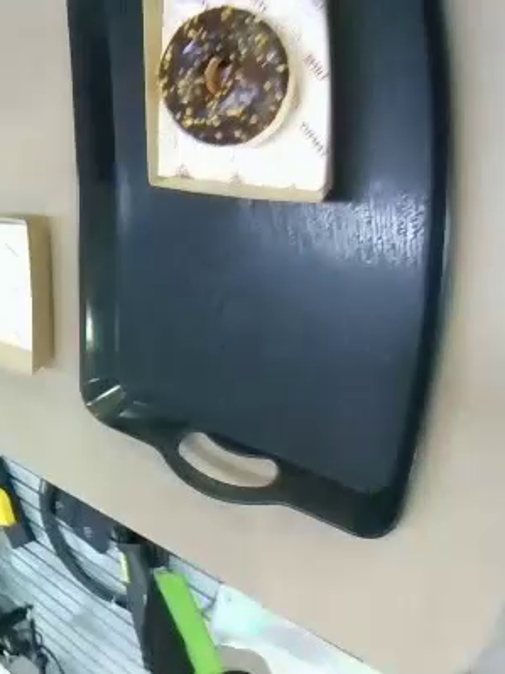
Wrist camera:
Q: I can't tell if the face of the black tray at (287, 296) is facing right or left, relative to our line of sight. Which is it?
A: Left.
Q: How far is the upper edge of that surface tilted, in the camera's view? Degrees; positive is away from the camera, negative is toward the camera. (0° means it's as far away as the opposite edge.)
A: -7
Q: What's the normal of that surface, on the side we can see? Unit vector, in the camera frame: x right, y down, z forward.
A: (-0.53, 0.16, -0.84)
